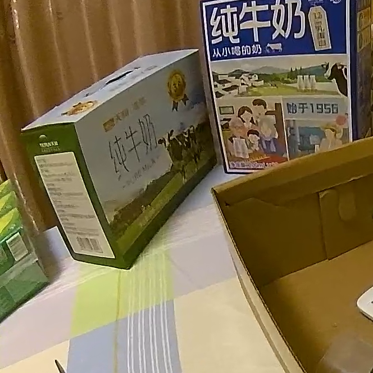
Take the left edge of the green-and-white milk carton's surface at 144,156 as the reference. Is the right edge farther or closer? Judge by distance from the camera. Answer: Farther
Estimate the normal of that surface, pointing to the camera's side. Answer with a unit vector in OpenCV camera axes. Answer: (0.81, 0.03, -0.59)
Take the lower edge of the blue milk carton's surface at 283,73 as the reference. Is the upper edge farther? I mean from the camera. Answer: No
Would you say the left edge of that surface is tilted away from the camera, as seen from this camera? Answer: Yes
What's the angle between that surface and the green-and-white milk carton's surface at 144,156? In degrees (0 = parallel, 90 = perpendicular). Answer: 90°
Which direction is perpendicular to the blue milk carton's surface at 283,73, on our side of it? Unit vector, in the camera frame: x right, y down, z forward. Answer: (-0.52, 0.51, -0.68)
